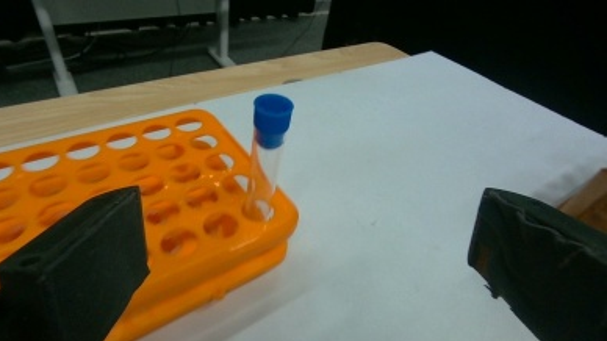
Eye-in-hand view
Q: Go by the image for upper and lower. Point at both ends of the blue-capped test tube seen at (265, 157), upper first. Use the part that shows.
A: (273, 94) and (256, 220)
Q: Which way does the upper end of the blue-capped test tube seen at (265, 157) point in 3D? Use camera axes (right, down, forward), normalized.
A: x=0.18, y=-0.68, z=-0.71
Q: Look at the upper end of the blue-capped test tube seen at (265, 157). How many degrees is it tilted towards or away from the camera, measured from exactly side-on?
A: 46° towards
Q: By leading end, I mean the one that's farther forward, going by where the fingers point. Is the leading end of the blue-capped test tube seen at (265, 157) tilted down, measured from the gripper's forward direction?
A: yes
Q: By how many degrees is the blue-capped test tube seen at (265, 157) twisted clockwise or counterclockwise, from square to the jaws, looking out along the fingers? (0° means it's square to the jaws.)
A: 8° clockwise
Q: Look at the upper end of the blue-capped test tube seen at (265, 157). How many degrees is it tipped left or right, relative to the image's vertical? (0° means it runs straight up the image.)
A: 8° right
